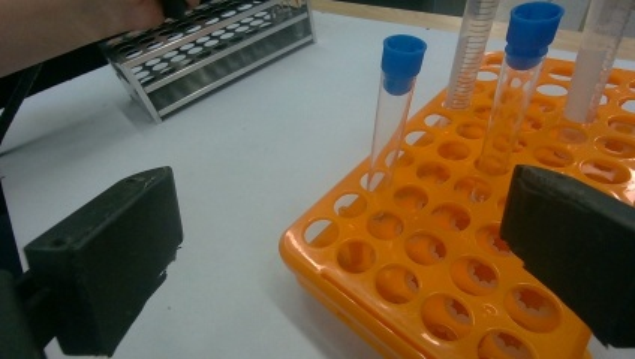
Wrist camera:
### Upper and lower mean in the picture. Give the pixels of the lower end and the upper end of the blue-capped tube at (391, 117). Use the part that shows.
(378, 192) and (404, 35)

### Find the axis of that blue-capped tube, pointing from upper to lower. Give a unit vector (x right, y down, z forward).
[0.04, 0.65, 0.76]

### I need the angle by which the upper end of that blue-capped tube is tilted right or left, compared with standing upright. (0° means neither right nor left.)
right by 8°

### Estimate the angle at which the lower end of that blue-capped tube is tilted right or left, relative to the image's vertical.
left by 10°

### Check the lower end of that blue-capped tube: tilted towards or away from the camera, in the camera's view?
away

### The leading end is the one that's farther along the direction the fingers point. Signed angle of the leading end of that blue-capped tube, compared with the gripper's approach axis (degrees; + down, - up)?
58

